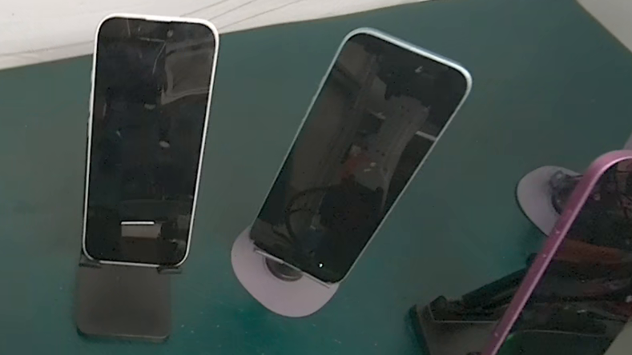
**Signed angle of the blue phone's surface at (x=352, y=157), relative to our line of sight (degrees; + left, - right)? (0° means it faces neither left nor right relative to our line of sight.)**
3

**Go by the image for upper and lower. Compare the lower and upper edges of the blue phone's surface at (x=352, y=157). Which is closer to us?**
The upper edge.

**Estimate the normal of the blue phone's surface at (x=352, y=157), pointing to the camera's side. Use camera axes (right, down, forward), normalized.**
[-0.10, 0.34, -0.93]

